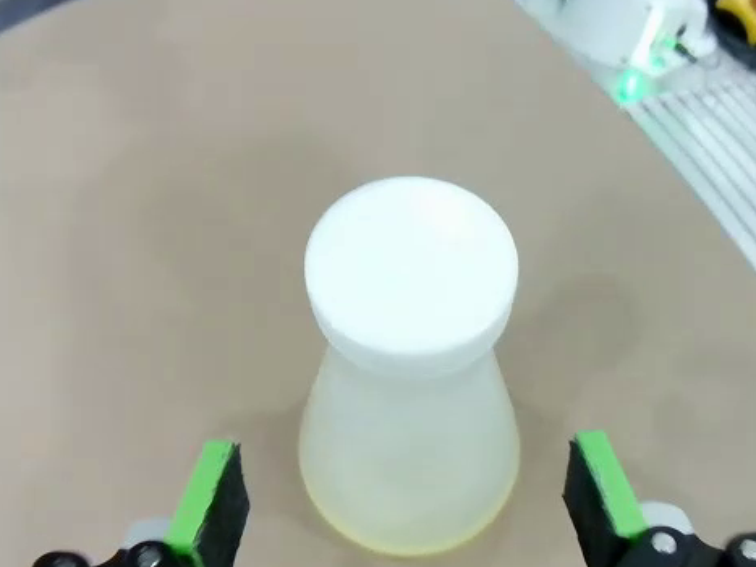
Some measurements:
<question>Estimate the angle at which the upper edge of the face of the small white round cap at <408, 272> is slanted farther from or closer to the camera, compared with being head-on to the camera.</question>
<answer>31 degrees farther</answer>
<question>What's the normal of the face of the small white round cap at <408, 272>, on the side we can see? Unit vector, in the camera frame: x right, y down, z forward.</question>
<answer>[-0.02, -0.50, -0.87]</answer>
